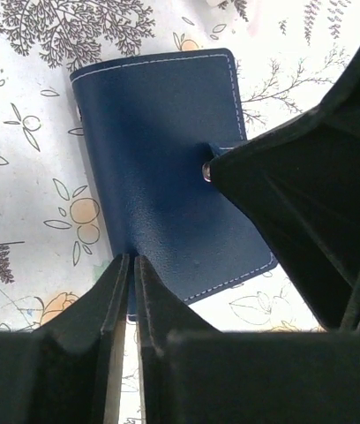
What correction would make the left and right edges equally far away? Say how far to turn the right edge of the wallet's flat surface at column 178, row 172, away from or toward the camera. turn it 32° toward the camera
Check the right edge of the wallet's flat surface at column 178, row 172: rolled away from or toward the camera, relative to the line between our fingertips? away from the camera
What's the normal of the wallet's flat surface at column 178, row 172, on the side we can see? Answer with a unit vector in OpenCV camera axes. x=0.53, y=0.04, z=-0.85
